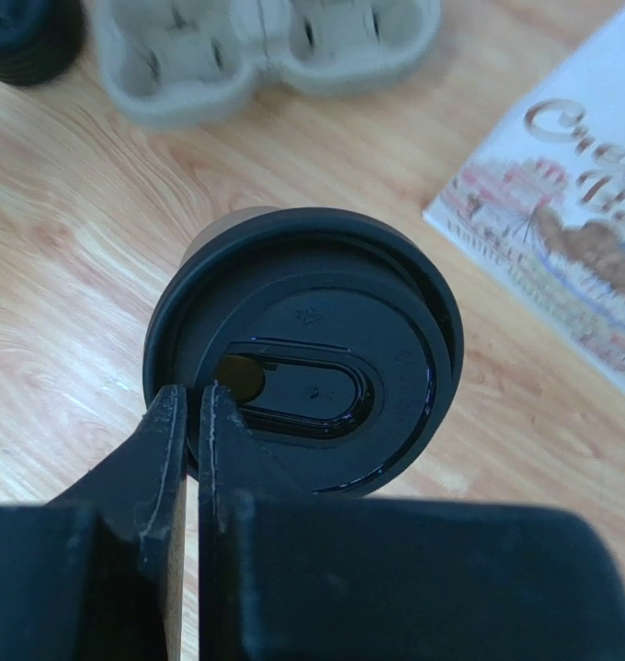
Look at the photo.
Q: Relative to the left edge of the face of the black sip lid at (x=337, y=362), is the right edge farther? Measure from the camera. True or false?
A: true
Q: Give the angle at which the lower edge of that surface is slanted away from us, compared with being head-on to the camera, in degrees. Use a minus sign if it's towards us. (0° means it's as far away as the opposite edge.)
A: 28
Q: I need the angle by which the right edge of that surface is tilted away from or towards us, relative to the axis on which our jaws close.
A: towards by 2 deg
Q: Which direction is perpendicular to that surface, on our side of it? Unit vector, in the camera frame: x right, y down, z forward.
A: [0.14, 0.41, -0.90]
